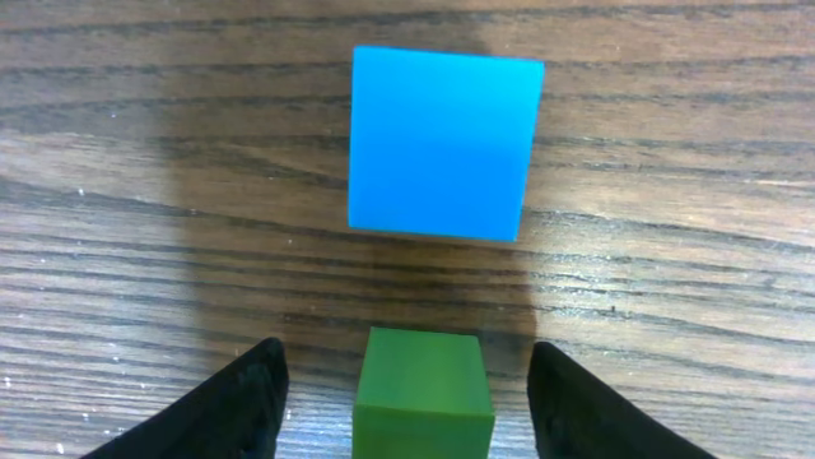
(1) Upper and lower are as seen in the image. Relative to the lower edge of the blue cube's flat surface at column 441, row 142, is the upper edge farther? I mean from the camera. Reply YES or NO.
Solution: NO
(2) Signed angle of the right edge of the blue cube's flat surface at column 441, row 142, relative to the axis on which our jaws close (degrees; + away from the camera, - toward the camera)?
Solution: 0
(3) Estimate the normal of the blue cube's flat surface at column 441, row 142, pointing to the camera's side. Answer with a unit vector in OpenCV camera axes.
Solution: x=-0.02, y=0.35, z=-0.94
